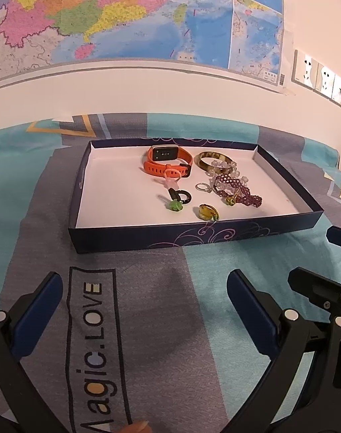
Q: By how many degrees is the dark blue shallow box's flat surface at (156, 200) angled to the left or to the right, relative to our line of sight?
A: 7° right.
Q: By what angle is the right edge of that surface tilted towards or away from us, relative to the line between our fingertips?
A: 1° away.
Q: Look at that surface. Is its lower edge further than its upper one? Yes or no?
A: No.
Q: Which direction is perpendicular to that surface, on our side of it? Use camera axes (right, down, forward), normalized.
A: x=0.13, y=-0.70, z=-0.70
